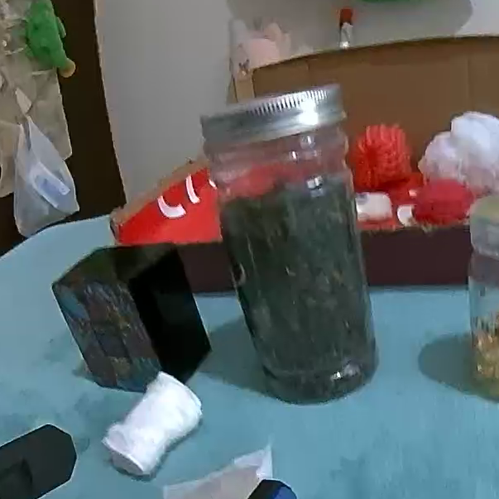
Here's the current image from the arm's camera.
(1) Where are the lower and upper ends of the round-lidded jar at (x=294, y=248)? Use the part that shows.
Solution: (x=332, y=398) and (x=266, y=97)
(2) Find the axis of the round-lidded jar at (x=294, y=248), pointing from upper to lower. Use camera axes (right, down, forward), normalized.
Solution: [0.25, 0.92, 0.31]
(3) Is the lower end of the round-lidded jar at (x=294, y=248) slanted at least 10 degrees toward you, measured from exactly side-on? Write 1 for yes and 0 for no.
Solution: 0
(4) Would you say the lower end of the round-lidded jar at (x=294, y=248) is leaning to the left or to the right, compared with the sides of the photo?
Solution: right
